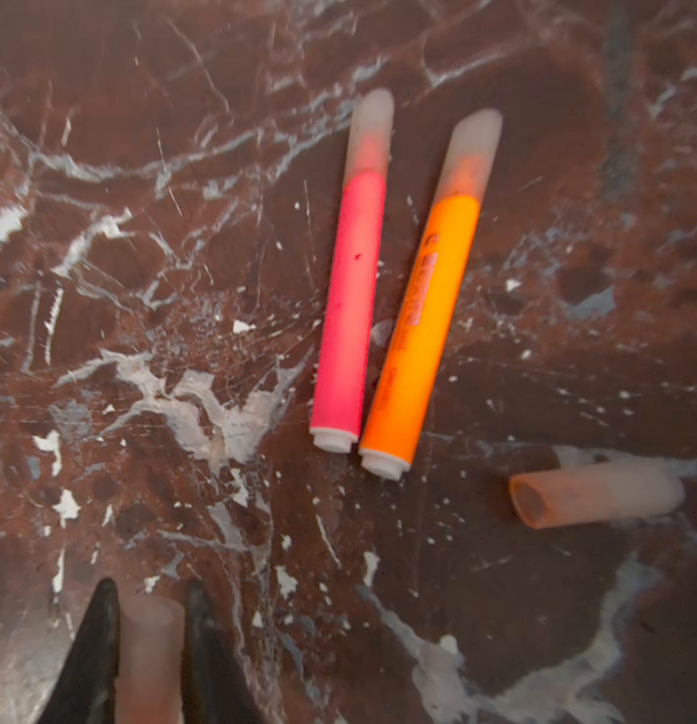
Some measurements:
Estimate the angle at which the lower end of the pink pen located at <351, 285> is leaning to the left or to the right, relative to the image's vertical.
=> 7° left
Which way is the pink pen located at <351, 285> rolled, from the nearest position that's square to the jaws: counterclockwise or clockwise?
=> CW
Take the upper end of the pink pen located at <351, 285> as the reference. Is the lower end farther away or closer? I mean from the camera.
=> closer
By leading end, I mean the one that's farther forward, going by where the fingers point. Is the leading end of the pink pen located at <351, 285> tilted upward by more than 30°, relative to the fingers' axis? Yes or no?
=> yes
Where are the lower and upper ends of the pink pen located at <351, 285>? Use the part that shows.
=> <329, 451> and <376, 89>
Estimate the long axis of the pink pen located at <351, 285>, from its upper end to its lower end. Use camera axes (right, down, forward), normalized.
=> (-0.11, 0.95, -0.28)
